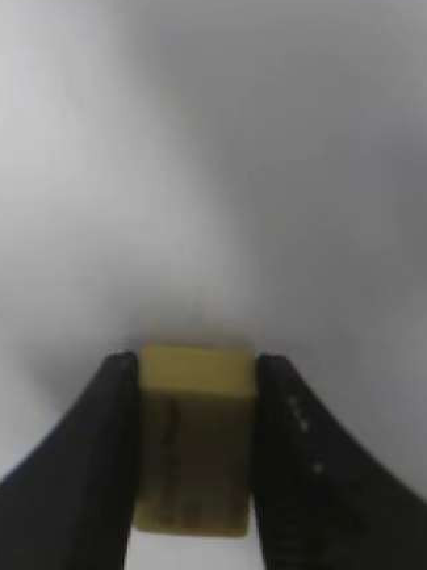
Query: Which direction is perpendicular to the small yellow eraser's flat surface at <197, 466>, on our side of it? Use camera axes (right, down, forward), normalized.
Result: (-0.01, 0.41, -0.91)
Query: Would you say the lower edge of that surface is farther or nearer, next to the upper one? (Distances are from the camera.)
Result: farther
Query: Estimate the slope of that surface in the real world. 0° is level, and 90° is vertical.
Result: 4 degrees
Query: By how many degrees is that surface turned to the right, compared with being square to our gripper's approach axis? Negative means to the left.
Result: -3
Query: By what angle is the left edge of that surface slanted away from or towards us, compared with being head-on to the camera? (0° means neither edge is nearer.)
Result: 2 degrees away
